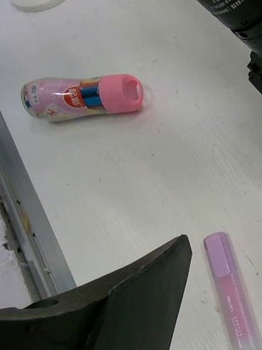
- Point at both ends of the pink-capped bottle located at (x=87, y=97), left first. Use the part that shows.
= (x=22, y=100) and (x=143, y=94)
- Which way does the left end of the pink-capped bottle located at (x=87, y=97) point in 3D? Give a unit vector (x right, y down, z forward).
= (-0.90, 0.05, 0.42)
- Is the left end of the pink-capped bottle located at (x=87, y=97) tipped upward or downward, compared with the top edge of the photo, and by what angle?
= Down by 3°
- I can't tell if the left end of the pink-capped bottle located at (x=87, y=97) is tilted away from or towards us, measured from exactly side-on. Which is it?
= Away
